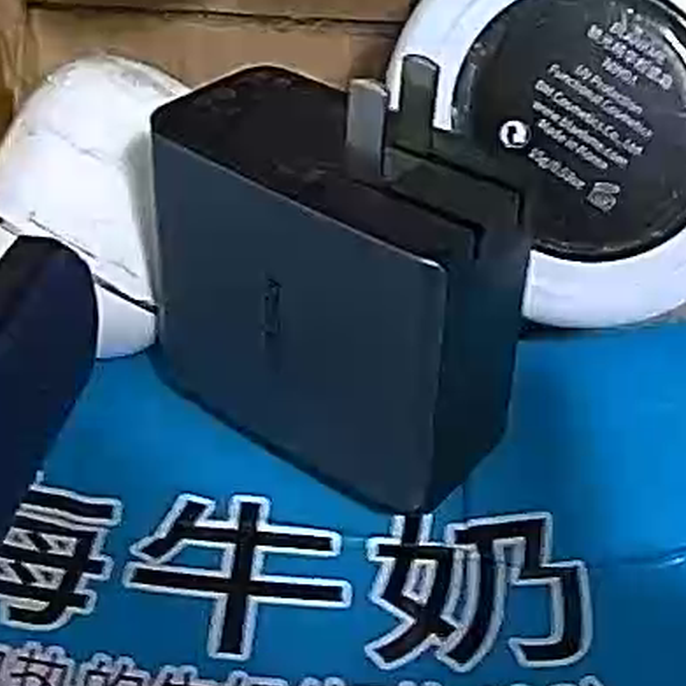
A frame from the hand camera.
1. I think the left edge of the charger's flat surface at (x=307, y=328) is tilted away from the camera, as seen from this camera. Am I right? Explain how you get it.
Normal (right, down, forward): [-0.57, 0.48, -0.67]
Result: yes
